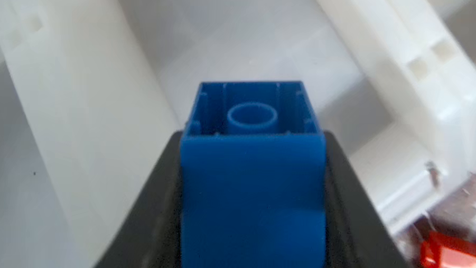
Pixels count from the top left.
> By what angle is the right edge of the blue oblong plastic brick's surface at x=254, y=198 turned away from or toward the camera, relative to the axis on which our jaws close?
2° away
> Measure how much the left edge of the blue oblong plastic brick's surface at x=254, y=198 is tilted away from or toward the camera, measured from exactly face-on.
3° toward
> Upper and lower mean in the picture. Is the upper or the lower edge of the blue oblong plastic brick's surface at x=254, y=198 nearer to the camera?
upper
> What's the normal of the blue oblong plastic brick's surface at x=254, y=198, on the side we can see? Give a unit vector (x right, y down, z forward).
[0.00, 0.37, -0.93]
